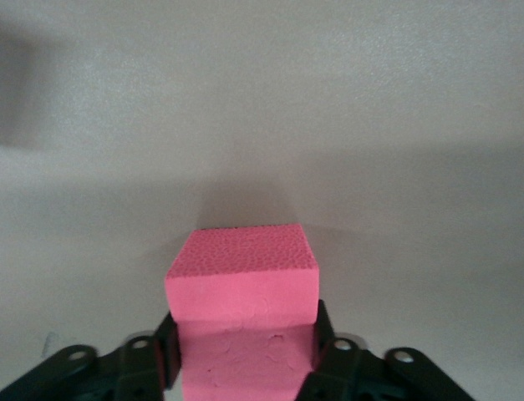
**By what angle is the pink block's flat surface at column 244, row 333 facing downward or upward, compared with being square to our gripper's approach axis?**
down by 9°

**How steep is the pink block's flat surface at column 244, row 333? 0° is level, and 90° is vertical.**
2°

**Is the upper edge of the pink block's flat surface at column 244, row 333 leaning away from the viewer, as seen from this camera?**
no

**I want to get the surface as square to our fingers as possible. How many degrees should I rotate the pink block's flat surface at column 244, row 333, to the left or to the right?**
turn it left by 2°

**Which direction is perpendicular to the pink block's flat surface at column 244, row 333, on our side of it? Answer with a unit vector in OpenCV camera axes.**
(0.01, 0.24, -0.97)

